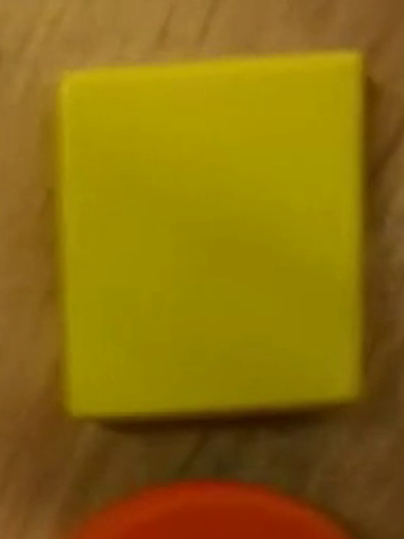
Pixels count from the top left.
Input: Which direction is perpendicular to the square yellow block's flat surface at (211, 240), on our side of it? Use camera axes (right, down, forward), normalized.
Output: [0.16, 0.04, -0.99]
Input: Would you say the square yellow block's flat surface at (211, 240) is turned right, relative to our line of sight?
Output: Yes.
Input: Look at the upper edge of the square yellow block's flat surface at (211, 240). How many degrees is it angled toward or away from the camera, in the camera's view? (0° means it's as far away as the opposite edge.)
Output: 1 deg toward.
